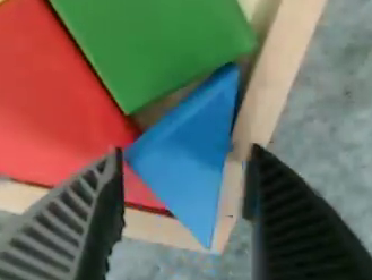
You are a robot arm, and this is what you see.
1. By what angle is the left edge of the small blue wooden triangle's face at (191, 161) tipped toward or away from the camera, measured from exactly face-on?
toward the camera by 17°
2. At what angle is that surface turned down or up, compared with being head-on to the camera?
down by 34°
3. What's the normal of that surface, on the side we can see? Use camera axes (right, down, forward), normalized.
[0.24, 0.50, -0.83]
